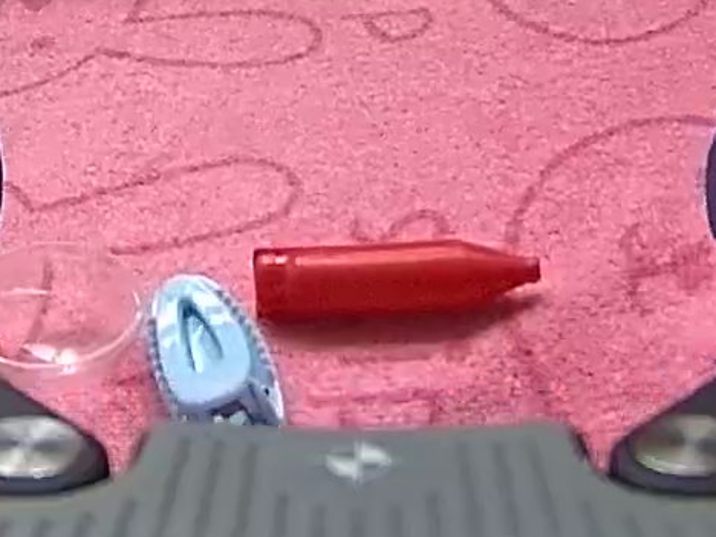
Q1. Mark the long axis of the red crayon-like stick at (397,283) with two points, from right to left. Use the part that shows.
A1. (542,273) and (252,288)

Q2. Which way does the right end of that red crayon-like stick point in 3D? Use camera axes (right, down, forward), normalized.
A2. (0.99, -0.05, -0.13)

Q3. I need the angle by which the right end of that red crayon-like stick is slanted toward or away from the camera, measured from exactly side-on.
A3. Toward by 5 degrees

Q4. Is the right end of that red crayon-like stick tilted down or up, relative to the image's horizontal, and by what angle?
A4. Up by 3 degrees

